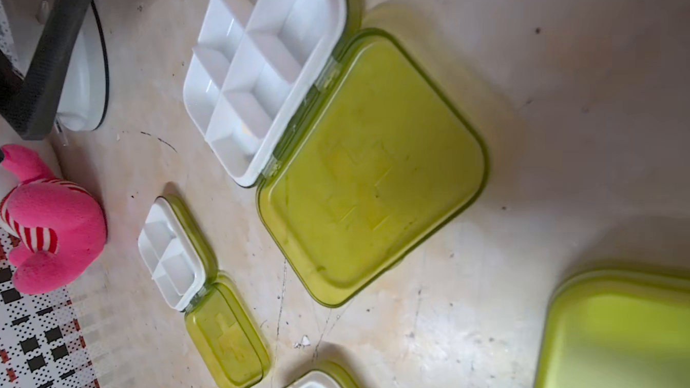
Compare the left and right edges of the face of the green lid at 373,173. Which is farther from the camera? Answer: Left
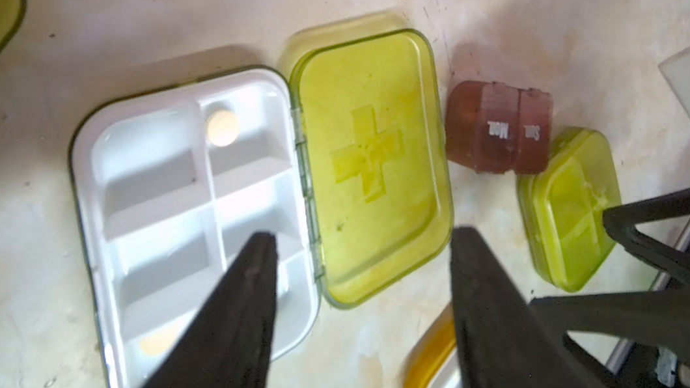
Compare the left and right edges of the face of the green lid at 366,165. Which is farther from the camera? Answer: Right
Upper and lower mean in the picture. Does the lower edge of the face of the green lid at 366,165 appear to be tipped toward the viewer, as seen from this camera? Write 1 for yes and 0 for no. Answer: 0
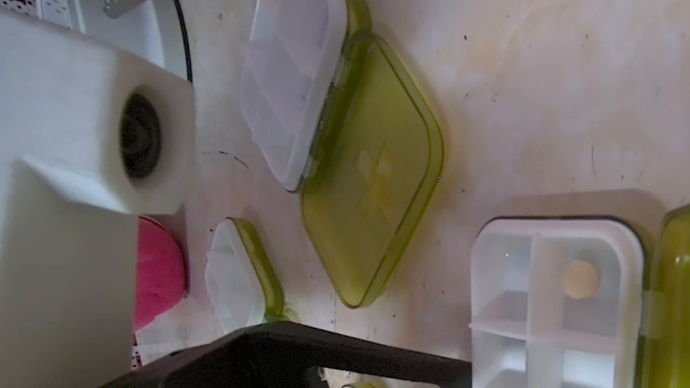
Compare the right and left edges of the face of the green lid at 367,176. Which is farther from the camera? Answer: Left
